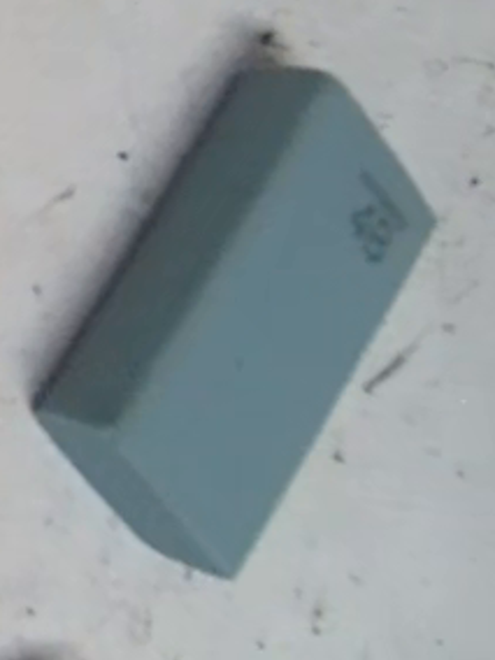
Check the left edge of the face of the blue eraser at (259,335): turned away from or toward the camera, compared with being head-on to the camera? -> toward
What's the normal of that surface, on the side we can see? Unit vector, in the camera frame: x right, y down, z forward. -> [0.80, 0.19, -0.56]
